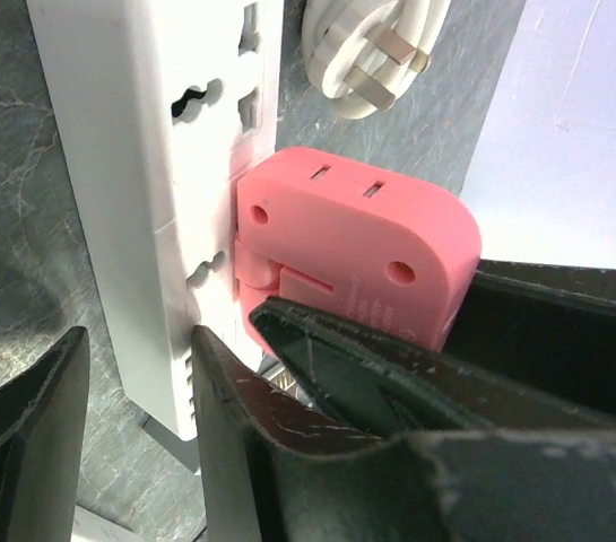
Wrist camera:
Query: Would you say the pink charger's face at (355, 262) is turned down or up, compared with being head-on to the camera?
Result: Down.
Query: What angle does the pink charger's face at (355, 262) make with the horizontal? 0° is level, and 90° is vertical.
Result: 90 degrees.
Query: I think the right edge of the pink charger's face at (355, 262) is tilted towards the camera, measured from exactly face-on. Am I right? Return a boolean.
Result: True
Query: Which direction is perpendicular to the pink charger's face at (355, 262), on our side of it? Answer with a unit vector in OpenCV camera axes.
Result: [-0.54, 0.52, -0.66]
